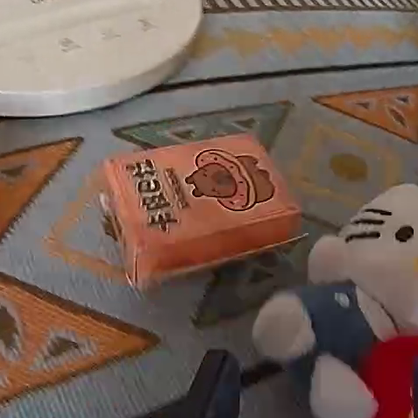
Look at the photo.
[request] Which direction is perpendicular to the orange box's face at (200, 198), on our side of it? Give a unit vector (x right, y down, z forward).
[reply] (0.18, -0.61, -0.77)
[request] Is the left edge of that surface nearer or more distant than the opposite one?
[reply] nearer
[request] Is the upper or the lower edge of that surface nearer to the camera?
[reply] the lower edge
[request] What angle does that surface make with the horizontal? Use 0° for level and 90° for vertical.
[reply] 2 degrees
